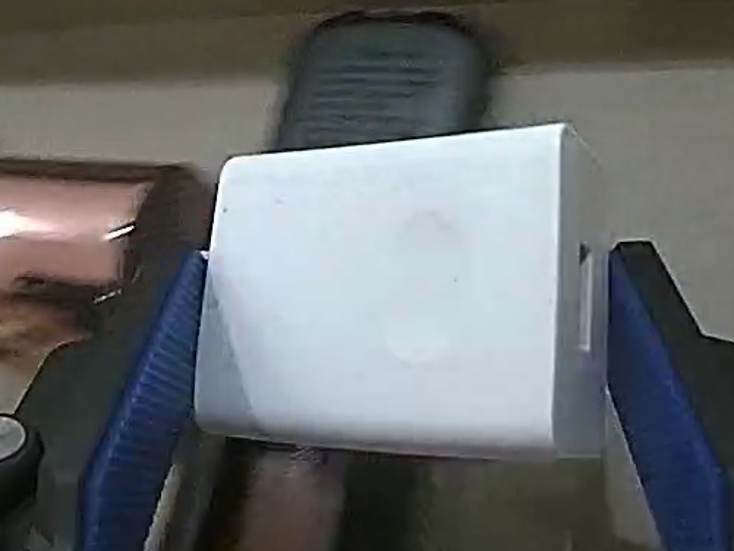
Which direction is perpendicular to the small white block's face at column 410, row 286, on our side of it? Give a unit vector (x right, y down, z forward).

[-0.41, -0.15, -0.90]

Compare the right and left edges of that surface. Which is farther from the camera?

the left edge

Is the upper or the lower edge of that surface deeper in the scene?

the upper edge

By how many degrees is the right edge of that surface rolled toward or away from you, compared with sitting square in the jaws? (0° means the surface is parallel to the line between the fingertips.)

22 degrees toward me

